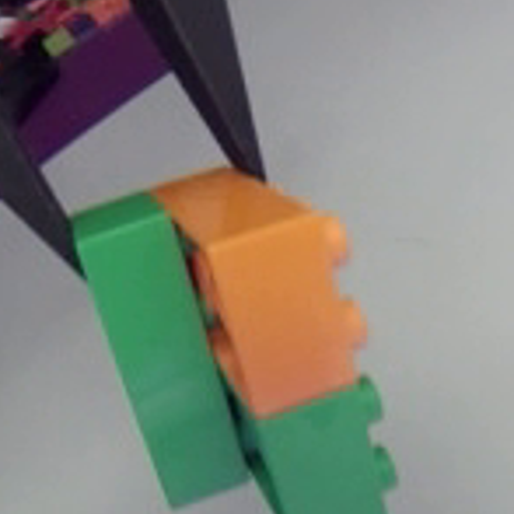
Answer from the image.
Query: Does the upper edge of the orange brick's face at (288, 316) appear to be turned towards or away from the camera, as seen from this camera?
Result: towards
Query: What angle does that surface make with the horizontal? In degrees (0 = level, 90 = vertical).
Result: 75°
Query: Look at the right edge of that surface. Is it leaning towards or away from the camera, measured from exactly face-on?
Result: away
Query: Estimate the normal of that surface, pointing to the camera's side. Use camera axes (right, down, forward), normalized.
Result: x=0.28, y=0.24, z=-0.93
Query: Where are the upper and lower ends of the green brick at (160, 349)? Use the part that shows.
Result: (110, 203) and (212, 495)
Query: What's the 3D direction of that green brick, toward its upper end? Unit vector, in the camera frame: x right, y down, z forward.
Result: x=-0.27, y=-0.94, z=-0.22
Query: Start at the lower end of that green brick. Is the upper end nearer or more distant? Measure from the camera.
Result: nearer
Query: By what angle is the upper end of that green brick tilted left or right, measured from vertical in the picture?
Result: left by 19°
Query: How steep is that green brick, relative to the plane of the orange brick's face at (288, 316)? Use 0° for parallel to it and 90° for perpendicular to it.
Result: 6°
